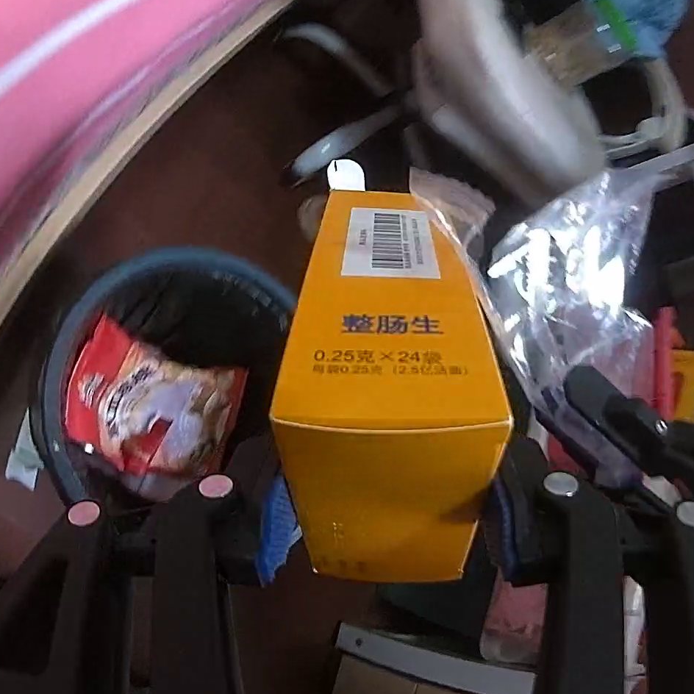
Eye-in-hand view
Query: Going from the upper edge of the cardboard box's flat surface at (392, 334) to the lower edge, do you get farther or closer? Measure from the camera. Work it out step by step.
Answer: Normal (right, down, forward): x=-0.04, y=-0.76, z=-0.65
Result: closer
